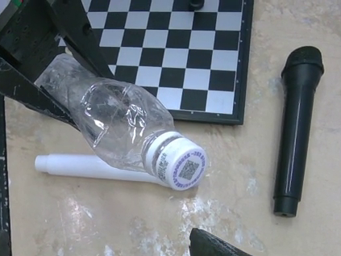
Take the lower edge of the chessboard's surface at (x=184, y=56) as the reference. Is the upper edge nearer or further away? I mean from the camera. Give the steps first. Normal (right, down, forward): (0.01, -0.49, -0.87)
Result: further away
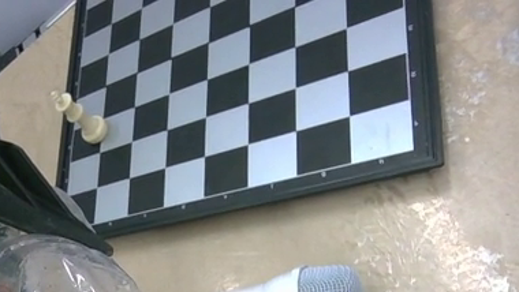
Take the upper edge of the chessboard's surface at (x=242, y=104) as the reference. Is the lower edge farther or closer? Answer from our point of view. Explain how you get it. Normal (right, down, forward): (-0.37, -0.48, -0.79)
Result: closer
